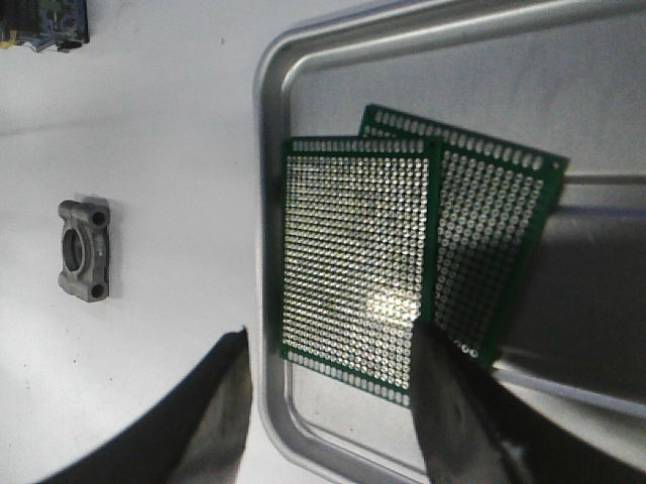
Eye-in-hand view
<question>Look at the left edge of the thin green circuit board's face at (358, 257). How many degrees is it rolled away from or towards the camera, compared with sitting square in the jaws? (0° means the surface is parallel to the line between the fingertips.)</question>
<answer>41 degrees away.</answer>
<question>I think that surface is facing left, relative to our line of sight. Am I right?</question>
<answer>Yes.</answer>
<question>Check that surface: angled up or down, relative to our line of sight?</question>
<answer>Down.</answer>
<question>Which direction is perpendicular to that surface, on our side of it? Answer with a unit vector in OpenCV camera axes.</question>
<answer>x=-0.66, y=0.09, z=-0.75</answer>
